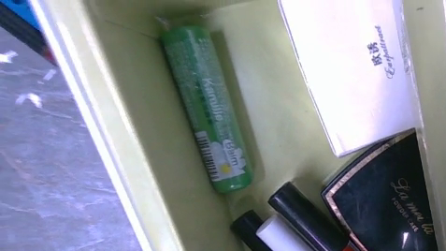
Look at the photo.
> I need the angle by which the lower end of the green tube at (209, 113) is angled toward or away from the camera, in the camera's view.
Toward the camera by 3°
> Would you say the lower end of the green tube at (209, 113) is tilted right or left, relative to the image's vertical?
Right
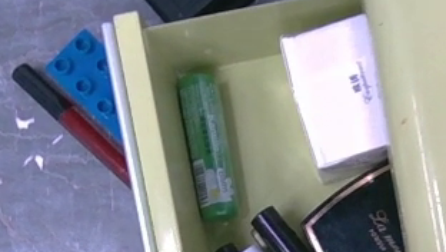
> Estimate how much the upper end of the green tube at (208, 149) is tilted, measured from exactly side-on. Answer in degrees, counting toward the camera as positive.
-14
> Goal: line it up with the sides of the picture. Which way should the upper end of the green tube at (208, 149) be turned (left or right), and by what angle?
Turn it right by 9°
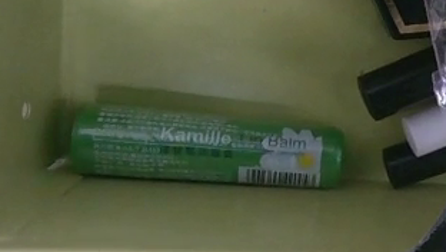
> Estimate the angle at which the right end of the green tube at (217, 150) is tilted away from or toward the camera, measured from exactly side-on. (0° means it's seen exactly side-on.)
Toward the camera by 7°
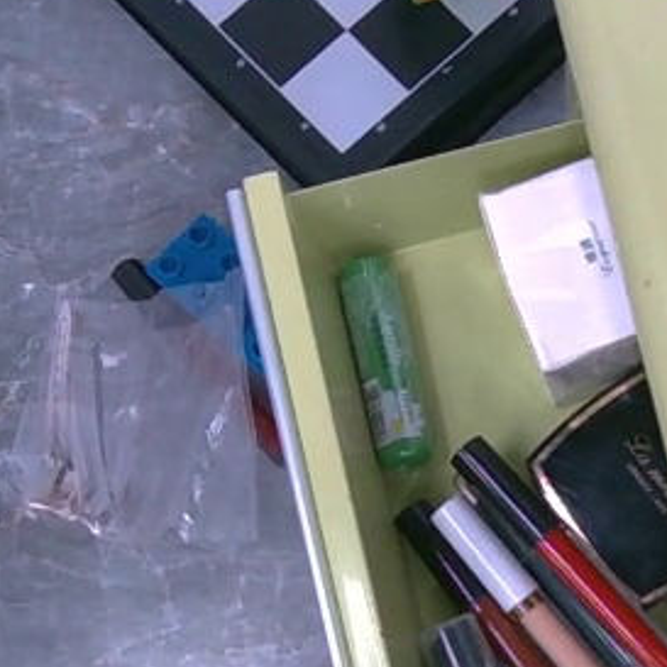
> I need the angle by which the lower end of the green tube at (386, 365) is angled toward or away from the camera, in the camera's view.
Toward the camera by 18°
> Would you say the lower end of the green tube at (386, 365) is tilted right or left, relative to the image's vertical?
Right
